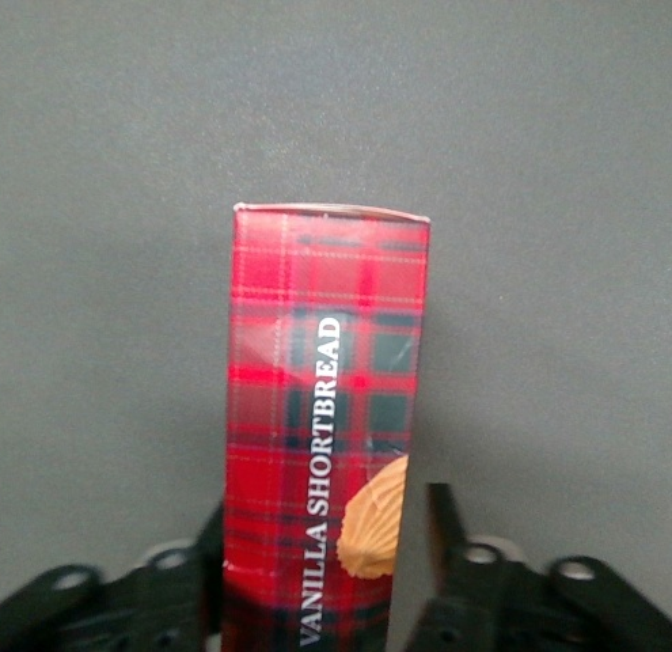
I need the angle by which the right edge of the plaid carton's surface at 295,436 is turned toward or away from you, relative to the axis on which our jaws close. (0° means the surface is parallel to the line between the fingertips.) away from me by 3 deg
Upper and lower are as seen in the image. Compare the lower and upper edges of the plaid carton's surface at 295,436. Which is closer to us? the upper edge
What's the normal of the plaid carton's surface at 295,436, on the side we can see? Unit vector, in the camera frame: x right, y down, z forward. x=-0.02, y=0.08, z=-1.00
